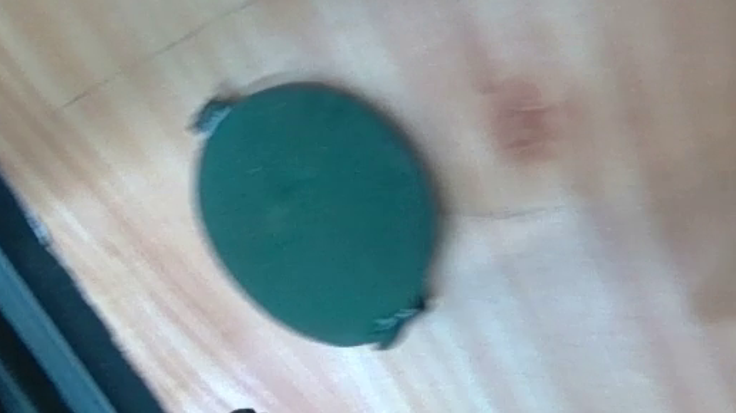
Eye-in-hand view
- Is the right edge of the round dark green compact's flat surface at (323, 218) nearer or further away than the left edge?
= nearer
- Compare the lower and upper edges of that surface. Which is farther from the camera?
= lower
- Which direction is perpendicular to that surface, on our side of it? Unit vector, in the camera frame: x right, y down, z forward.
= x=-0.39, y=0.33, z=-0.86
